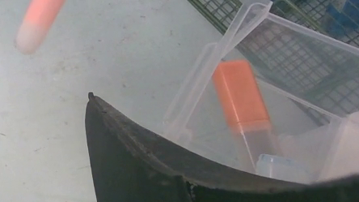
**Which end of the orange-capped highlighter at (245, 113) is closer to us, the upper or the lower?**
The lower end.

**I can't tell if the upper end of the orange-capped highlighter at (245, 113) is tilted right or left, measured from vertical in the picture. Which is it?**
Left.

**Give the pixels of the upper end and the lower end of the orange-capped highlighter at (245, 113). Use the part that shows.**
(227, 60) and (264, 171)

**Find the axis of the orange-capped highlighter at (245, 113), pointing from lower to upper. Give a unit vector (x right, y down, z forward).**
[-0.20, -0.94, 0.28]

